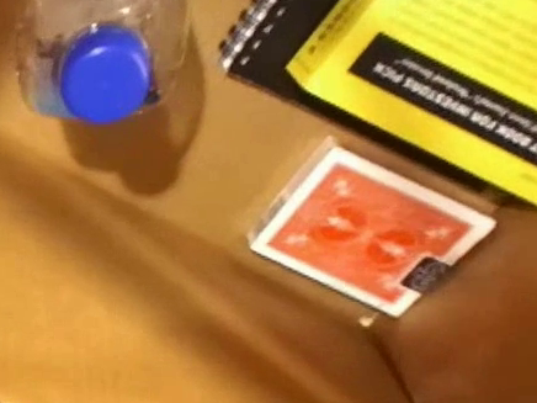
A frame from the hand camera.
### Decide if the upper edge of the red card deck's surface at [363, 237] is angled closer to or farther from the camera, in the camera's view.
Closer to the camera

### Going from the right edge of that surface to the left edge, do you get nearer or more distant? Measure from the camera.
Nearer

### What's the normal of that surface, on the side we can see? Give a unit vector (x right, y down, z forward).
x=0.14, y=0.42, z=-0.90

